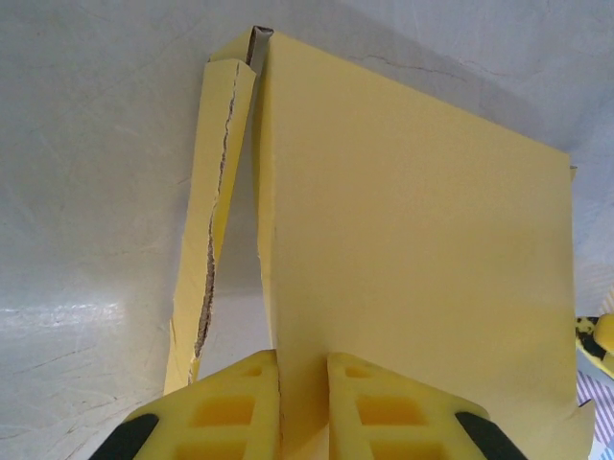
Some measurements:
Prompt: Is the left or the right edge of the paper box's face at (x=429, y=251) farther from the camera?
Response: right

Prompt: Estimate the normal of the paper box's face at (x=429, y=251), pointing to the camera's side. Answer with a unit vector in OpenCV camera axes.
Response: x=0.63, y=-0.02, z=-0.78

